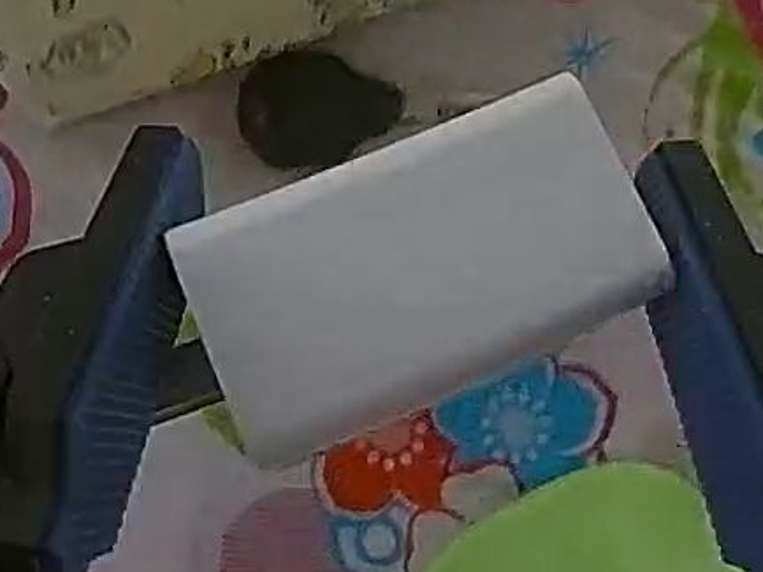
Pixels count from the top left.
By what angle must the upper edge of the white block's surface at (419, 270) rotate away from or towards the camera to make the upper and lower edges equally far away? turn it towards the camera by 7°
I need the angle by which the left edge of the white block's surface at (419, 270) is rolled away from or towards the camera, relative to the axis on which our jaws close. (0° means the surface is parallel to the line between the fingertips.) towards the camera by 1°
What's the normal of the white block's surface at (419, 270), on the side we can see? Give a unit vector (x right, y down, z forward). (0.01, -0.11, -0.99)
